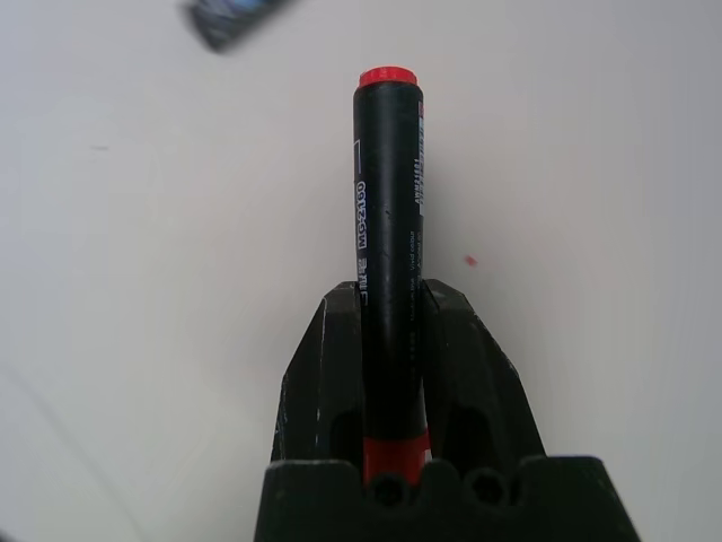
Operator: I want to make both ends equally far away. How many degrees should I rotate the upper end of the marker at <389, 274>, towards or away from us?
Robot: turn it away from us by 6 degrees
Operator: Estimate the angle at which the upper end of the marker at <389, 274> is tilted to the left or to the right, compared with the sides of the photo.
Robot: to the left by 2 degrees
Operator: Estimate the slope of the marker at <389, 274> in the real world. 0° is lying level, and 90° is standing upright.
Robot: 2 degrees
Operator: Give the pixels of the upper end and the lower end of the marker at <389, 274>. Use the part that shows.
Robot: <384, 67> and <395, 483>
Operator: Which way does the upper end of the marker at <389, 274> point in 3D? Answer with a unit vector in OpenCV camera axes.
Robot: x=-0.03, y=-1.00, z=-0.07
